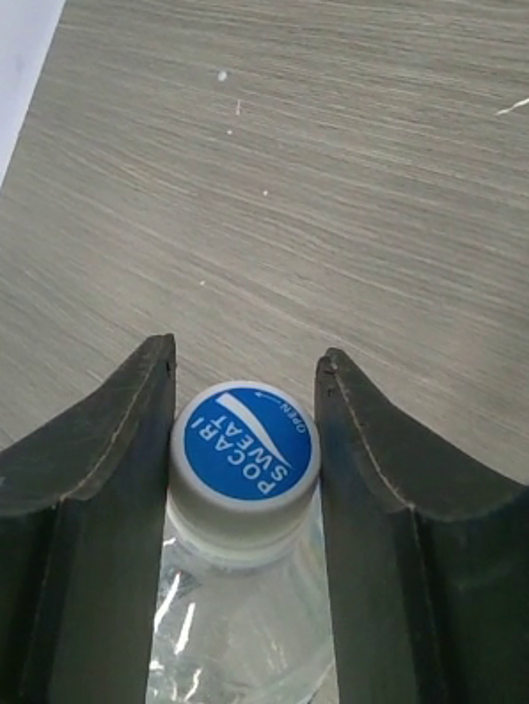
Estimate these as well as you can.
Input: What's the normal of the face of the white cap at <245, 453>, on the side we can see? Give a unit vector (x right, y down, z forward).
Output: x=0.10, y=-0.58, z=-0.81
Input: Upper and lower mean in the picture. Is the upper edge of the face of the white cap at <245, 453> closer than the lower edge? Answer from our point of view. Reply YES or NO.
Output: NO
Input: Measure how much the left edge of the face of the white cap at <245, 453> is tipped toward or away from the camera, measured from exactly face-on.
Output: toward by 5 deg
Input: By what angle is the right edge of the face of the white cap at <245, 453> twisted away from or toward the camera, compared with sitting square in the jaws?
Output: away by 5 deg
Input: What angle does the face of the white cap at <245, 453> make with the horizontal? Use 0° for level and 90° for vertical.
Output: 51 deg
